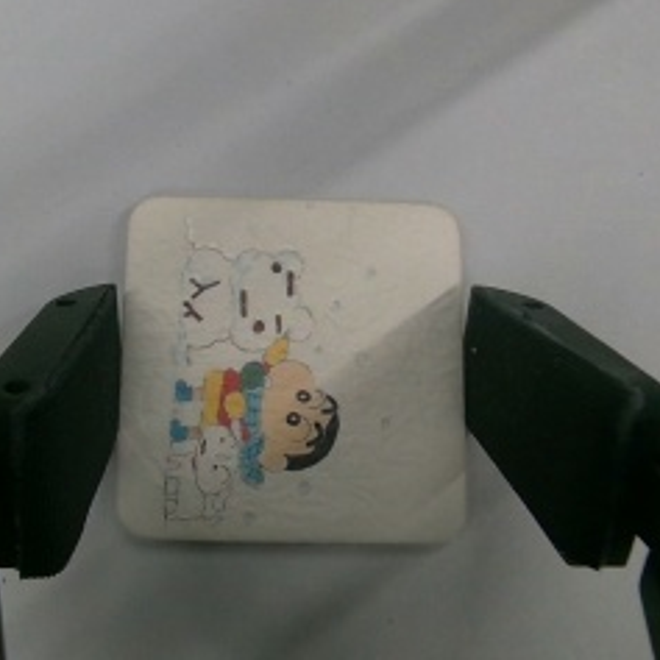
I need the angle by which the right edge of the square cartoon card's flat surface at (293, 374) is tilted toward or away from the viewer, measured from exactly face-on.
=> 6° away
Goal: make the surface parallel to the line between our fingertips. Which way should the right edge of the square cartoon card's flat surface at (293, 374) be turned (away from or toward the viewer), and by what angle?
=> turn it 2° toward the viewer
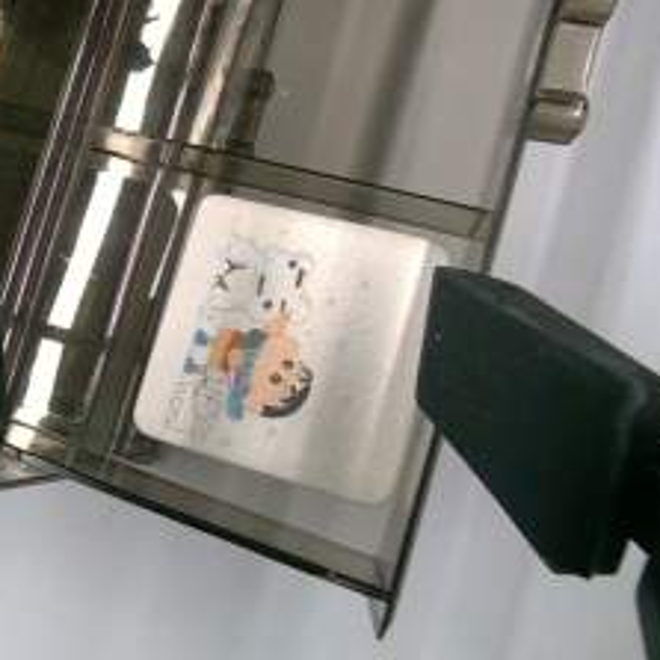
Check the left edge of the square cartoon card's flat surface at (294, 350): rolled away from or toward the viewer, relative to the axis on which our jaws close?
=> away
